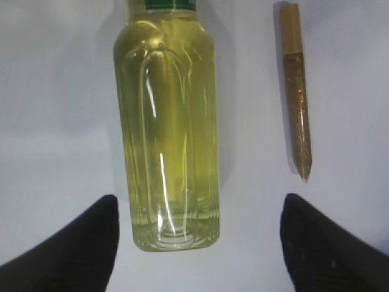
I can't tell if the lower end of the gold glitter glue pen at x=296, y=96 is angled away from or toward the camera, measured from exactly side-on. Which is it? away
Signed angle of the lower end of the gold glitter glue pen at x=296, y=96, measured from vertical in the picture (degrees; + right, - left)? 6
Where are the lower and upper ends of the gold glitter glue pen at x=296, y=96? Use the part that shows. x=305, y=182 and x=288, y=5
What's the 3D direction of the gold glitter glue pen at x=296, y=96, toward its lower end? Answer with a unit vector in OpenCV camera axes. (0.19, 0.93, 0.30)
